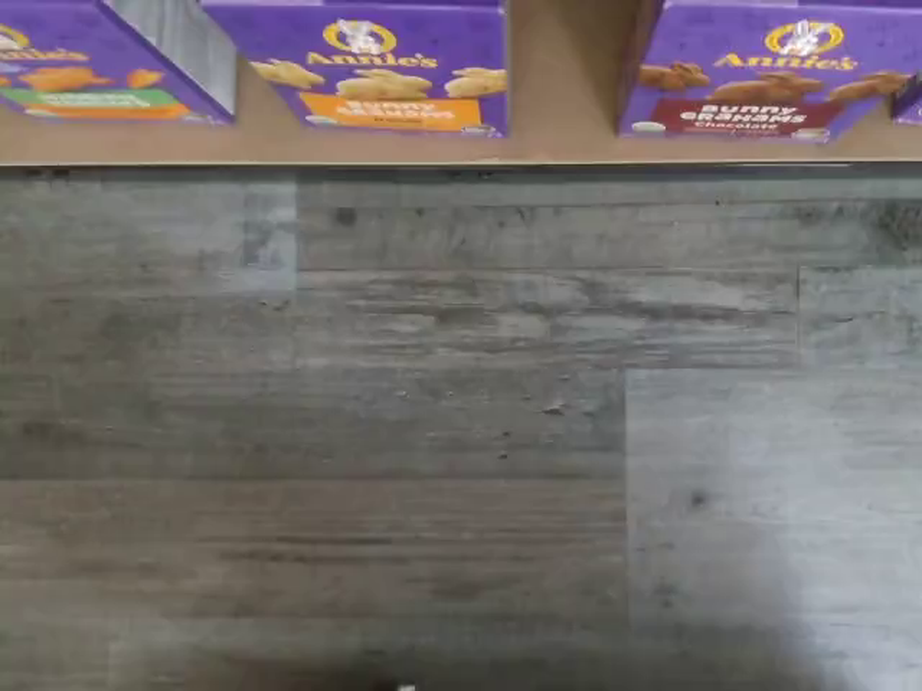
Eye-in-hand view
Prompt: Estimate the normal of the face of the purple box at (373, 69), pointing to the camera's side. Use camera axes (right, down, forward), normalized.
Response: [-0.04, 1.00, -0.04]

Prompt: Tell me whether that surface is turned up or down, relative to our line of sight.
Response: down

